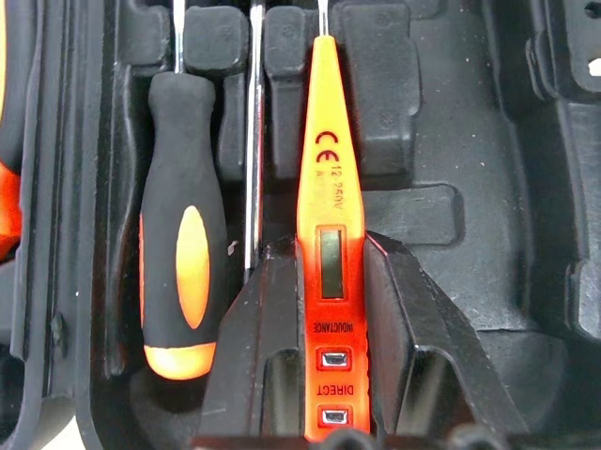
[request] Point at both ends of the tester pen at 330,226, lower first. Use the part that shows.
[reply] 338,441 and 322,11
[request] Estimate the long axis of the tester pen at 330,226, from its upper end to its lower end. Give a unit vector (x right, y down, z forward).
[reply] (0.03, 0.99, -0.12)
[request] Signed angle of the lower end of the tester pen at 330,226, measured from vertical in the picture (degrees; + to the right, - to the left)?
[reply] 2
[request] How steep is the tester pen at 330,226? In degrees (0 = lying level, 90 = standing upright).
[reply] 1°
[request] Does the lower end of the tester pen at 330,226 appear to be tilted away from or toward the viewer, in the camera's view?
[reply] Toward
